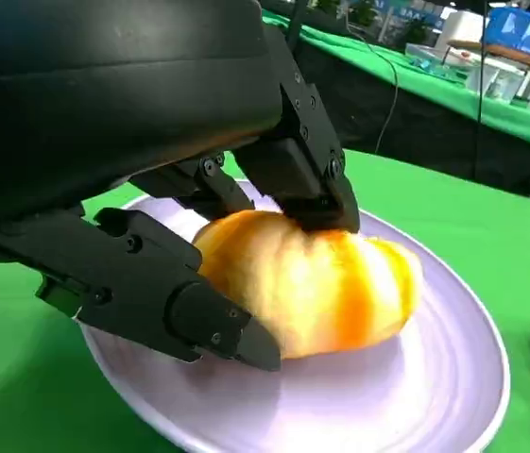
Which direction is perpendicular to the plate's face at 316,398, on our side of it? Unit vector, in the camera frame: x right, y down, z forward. (0.21, -0.83, -0.51)
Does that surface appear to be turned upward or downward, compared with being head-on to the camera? up
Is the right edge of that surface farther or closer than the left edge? farther
